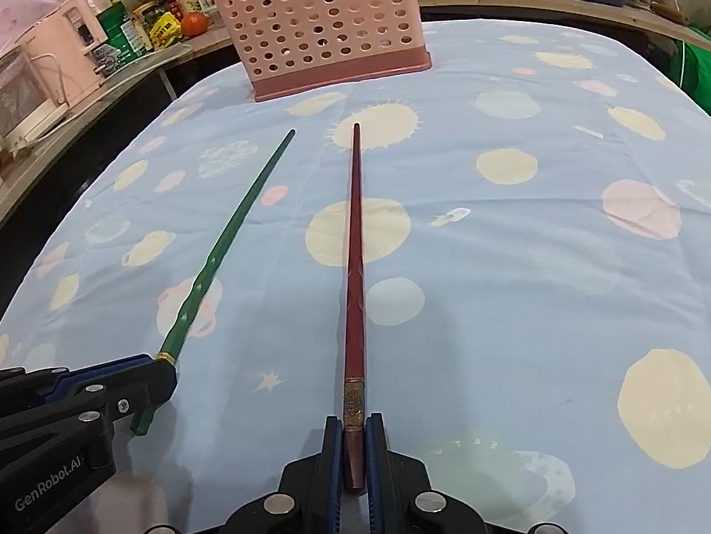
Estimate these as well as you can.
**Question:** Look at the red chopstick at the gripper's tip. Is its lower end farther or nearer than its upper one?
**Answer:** nearer

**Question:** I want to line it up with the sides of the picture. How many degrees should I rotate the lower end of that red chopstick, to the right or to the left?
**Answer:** turn it 1° to the right

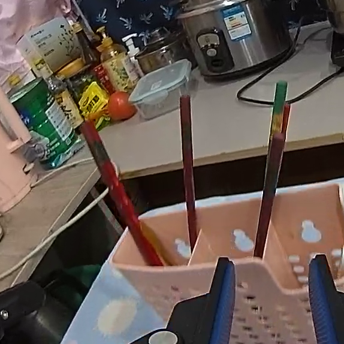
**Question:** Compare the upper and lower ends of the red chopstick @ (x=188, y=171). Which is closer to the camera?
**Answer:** the upper end

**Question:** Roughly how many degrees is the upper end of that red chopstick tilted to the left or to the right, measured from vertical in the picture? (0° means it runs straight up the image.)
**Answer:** 4° to the left

